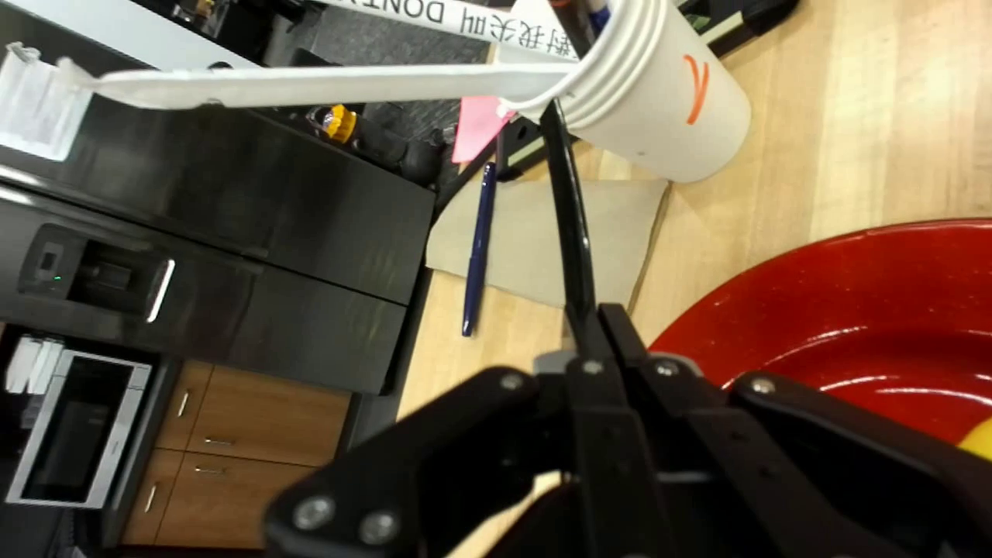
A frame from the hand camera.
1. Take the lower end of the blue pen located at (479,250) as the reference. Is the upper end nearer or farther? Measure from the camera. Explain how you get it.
Ends: upper (492,162); lower (467,336)
Axis, lower to upper (right, down, forward): (0.12, -0.94, 0.31)
Result: farther
